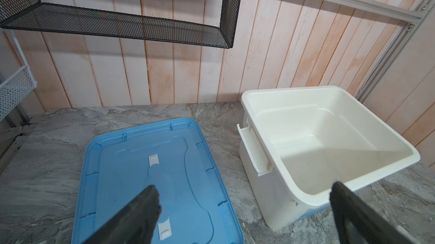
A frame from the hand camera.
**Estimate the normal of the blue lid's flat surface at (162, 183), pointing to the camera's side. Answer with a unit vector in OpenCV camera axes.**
[0.13, -0.70, -0.70]

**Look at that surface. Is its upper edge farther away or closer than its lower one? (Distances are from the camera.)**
farther away

